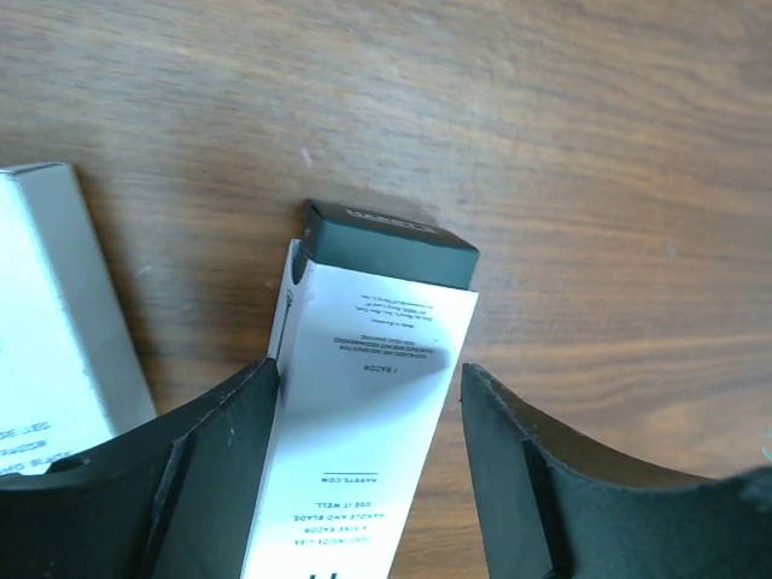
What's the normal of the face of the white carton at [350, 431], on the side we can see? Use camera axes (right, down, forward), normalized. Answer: (0.29, 0.29, -0.91)
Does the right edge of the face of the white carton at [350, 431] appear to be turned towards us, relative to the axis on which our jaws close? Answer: No
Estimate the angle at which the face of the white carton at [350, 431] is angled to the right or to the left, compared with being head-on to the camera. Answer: 16° right
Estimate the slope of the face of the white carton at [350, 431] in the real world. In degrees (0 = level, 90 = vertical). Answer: 1°
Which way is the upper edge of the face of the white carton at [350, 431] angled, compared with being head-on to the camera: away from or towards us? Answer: Towards
